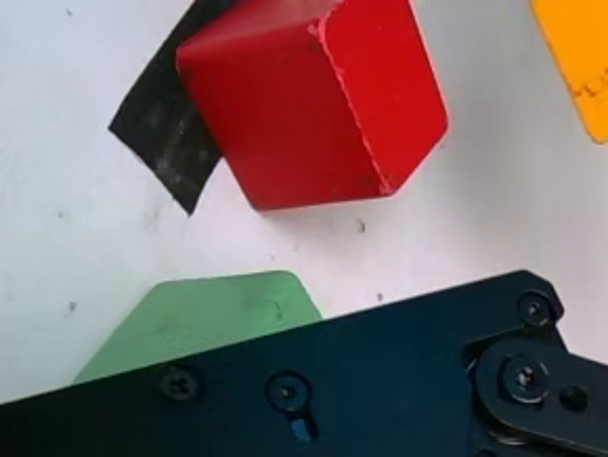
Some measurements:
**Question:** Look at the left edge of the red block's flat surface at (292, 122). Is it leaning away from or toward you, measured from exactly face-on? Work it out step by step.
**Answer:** Normal (right, down, forward): [-0.55, 0.56, -0.63]
Result: Away from me

